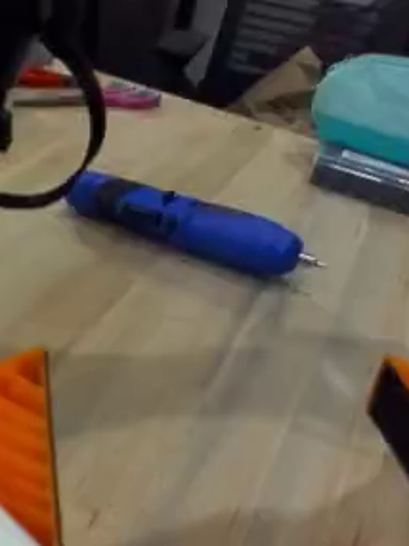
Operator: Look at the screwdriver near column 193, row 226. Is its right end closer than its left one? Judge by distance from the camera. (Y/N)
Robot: Y
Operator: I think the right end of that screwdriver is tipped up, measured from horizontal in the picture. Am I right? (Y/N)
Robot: N
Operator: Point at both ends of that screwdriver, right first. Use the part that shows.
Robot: column 322, row 269 and column 70, row 185
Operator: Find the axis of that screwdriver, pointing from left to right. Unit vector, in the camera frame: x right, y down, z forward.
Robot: (0.93, 0.34, -0.10)
